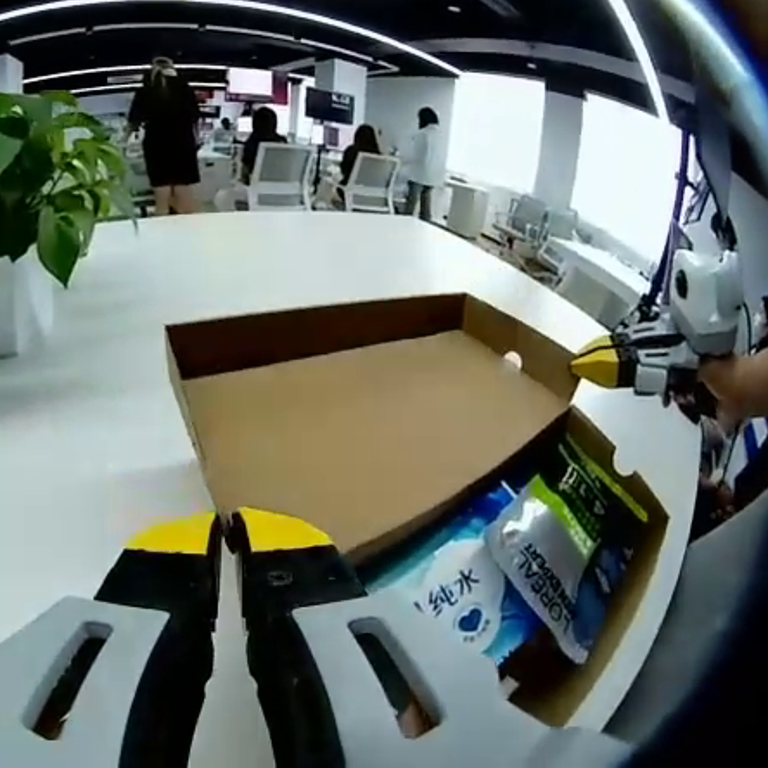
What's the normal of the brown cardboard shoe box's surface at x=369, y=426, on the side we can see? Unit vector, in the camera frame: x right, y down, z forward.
[0.23, -0.80, -0.56]
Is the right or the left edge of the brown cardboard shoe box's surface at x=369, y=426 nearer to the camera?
the left edge
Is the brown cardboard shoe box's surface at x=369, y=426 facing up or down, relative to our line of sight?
up
